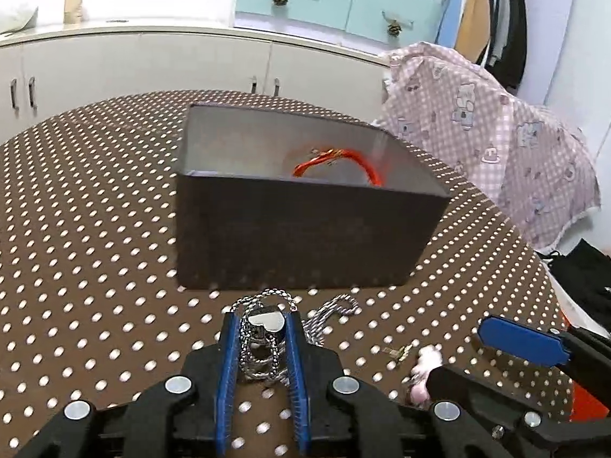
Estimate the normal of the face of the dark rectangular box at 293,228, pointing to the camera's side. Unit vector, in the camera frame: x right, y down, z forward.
x=0.24, y=0.62, z=-0.74
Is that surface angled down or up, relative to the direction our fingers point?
Down.
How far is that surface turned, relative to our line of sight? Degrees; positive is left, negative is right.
-16
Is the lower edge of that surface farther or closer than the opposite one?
Farther.
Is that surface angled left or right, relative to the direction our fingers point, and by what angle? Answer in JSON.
{"direction": "right", "degrees": 9}
